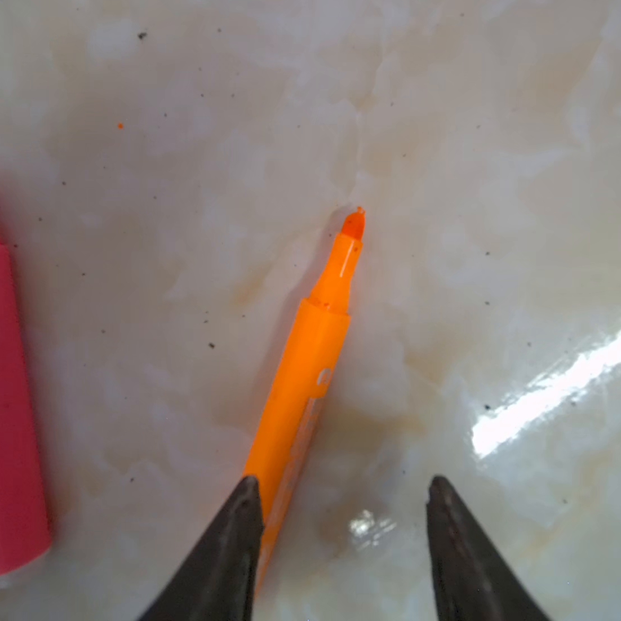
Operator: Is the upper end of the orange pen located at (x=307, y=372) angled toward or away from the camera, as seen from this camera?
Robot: toward the camera
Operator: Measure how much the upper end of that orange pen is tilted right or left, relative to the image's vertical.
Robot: 17 degrees right
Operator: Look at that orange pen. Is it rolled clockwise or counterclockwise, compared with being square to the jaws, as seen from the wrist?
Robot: clockwise
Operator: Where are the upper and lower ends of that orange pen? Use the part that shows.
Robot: (x=357, y=206) and (x=245, y=577)
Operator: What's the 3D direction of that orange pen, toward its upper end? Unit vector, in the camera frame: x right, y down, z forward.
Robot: [0.30, -0.94, -0.14]
